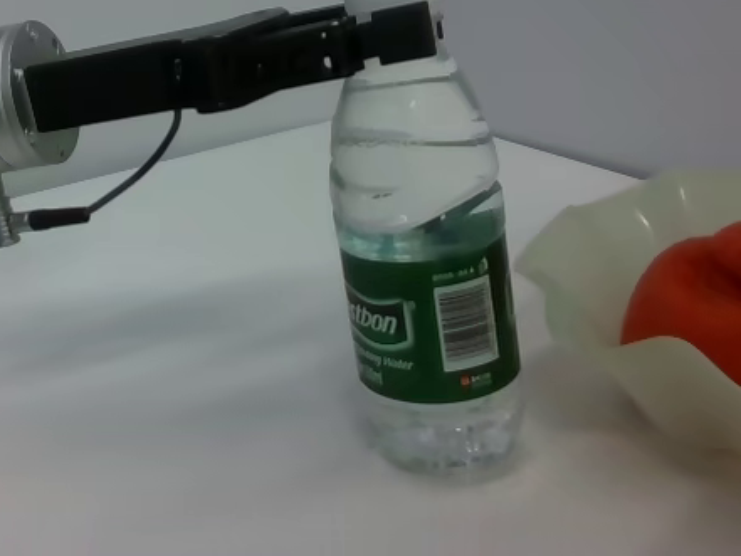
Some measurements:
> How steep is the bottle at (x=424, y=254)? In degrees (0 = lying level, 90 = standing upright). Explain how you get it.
Ends: upper (x=397, y=48); lower (x=453, y=473)
Axis, lower to upper (right, down, forward): [-0.12, -0.94, -0.31]
Up: [-0.10, -0.92, -0.38]
Result: 85 degrees
